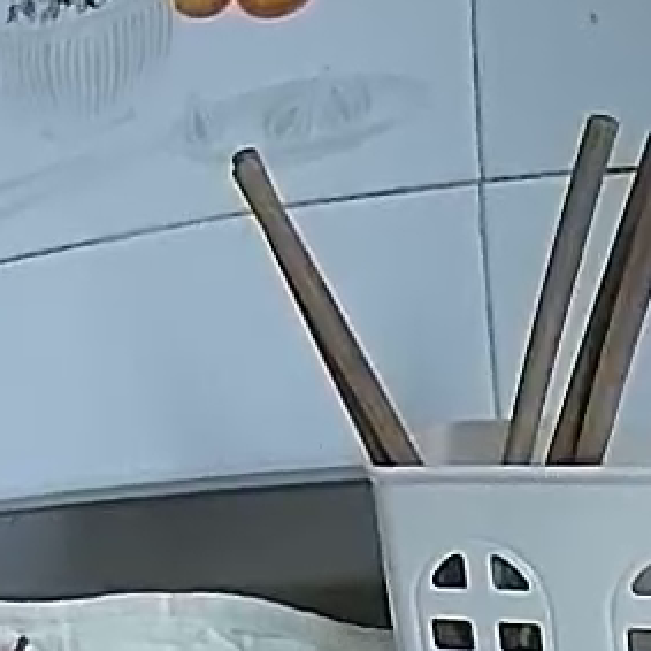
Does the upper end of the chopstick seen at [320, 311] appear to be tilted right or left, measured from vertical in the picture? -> Left
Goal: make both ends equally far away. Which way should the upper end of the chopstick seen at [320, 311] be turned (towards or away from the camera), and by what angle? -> Turn it away from the camera by 10°
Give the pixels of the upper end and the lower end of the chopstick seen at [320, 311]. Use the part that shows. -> [237, 150] and [404, 471]
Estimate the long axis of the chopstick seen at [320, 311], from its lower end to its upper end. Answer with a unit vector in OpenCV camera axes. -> x=-0.46, y=-0.87, z=-0.19
